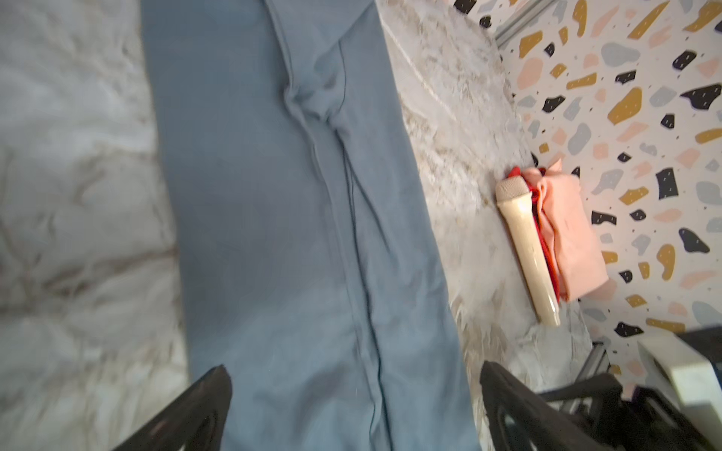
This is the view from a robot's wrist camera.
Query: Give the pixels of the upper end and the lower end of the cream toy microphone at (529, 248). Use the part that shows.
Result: (507, 178) and (553, 326)
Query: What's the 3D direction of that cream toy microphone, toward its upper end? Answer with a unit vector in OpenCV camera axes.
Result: [-0.34, -0.94, -0.01]
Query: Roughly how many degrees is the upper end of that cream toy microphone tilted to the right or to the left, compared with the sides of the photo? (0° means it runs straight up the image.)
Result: to the left by 18 deg
